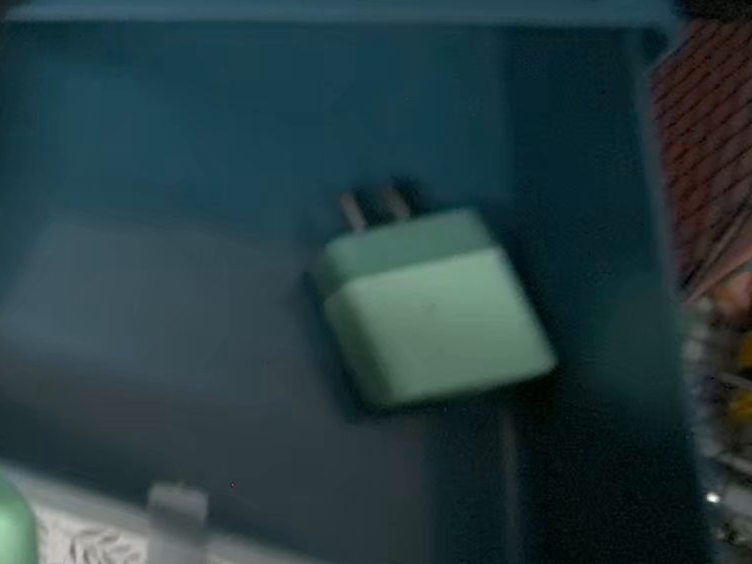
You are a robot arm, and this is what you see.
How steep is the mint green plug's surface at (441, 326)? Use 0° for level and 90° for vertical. 21°
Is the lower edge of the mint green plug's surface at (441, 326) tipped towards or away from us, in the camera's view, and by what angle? towards by 1°
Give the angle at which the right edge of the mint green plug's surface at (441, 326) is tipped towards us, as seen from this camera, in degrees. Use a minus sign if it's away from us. -20
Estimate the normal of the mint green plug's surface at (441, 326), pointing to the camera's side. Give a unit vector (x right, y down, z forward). x=0.28, y=-0.06, z=-0.96
